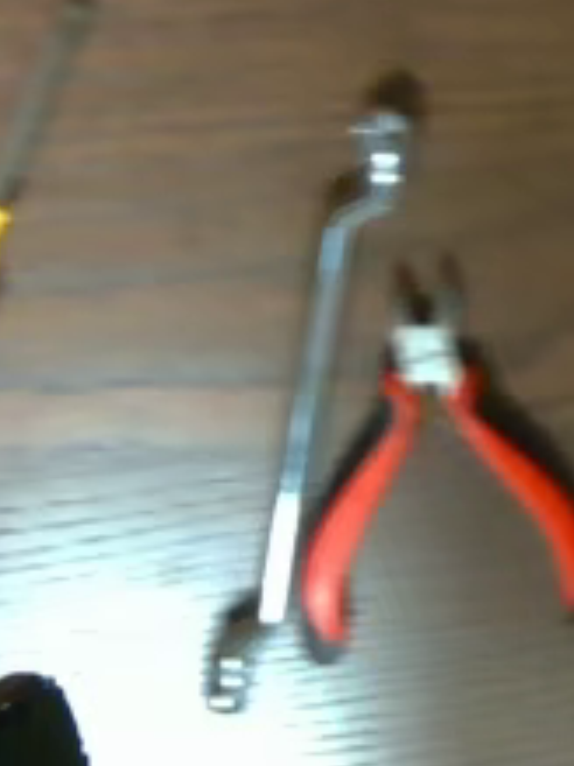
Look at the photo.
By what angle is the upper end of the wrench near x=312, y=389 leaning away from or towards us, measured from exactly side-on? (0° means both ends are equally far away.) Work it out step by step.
Ends: upper x=386, y=77; lower x=237, y=715
Axis, lower to upper (right, down, forward): [0.20, -0.92, -0.33]
Result: 21° towards us

